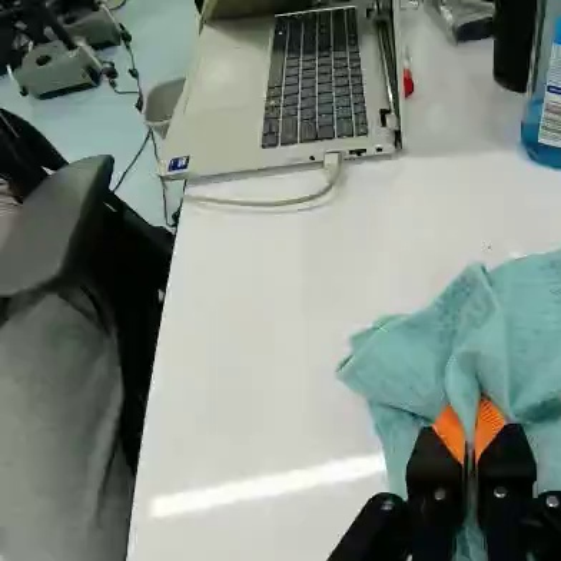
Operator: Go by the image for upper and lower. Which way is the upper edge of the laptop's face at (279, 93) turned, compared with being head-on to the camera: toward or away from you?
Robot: Away
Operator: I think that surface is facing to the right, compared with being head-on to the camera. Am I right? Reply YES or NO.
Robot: NO
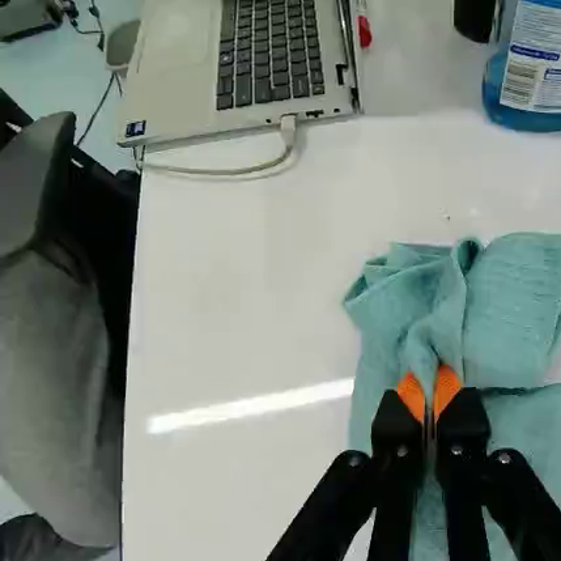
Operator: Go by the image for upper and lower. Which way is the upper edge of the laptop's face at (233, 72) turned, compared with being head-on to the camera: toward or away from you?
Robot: Away
